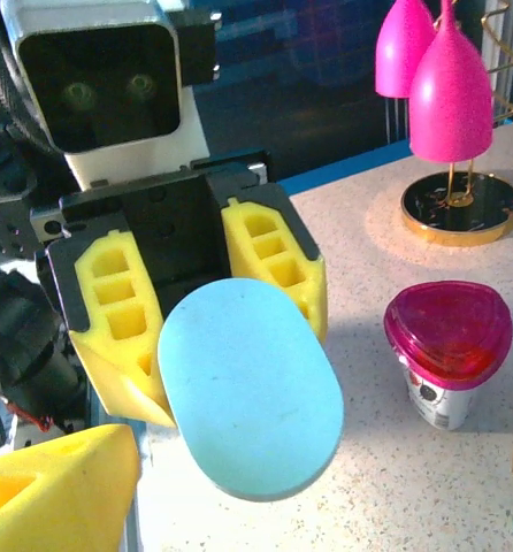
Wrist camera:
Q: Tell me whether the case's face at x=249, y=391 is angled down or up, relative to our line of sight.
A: Up.
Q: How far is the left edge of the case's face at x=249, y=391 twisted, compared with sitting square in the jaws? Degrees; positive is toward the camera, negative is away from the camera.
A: 6
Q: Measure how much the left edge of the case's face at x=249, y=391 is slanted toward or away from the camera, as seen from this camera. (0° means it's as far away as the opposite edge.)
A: 3 degrees away from the camera.
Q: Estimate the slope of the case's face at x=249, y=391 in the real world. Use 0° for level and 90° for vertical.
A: 22 degrees.
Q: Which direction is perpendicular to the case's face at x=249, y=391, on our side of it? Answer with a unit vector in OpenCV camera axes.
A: x=-0.03, y=-0.52, z=-0.85
